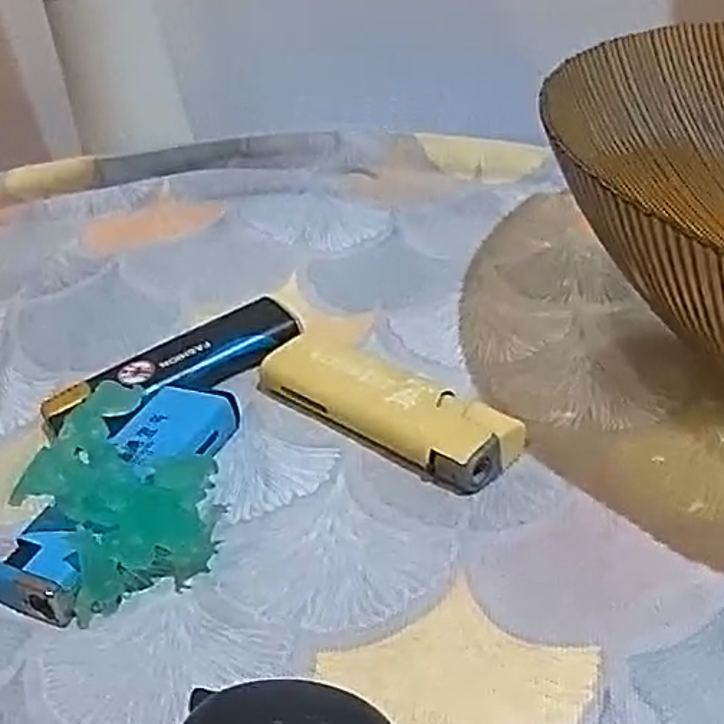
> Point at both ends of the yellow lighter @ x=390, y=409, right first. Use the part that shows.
x=514, y=469 and x=265, y=351
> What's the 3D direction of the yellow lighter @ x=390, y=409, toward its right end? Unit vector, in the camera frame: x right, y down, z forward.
[0.71, 0.30, -0.64]
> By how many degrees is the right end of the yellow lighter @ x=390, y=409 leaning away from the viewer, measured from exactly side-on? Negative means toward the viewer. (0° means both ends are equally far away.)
-38
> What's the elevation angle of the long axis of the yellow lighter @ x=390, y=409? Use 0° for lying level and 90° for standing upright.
1°
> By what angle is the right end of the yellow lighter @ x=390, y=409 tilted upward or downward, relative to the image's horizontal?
down by 25°
